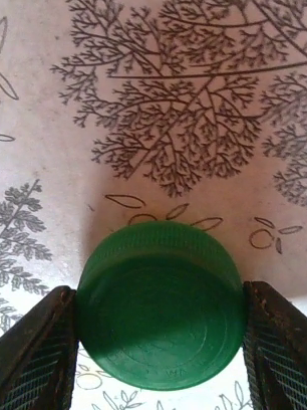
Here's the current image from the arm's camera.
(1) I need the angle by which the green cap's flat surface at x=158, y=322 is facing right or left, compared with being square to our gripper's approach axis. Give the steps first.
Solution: Normal (right, down, forward): [-0.07, 0.35, -0.94]
Fingers: [0.00, -0.52, 0.85]
Result: left by 3 degrees
